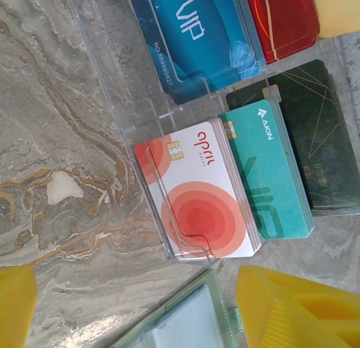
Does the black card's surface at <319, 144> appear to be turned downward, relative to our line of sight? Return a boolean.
true

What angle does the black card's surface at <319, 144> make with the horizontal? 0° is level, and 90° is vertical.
70°

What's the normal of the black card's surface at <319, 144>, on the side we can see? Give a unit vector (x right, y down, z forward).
[-0.31, 0.33, -0.89]

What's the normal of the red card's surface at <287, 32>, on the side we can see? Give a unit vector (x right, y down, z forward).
[-0.03, 0.24, -0.97]

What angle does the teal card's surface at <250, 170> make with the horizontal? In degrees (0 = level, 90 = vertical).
70°

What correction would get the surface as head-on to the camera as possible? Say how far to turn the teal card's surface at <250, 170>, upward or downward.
turn it up by 18°

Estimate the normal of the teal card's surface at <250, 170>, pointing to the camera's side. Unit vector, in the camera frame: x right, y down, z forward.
[-0.31, 0.32, -0.90]

